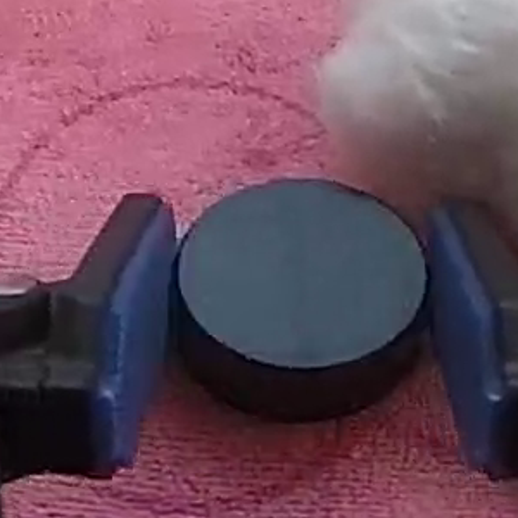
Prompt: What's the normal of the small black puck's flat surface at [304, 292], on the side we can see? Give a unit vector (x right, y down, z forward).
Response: x=0.03, y=-0.45, z=-0.89

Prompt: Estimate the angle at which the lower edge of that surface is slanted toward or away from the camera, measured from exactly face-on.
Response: 26 deg toward

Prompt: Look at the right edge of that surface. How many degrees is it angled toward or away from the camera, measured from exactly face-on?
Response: 4 deg away

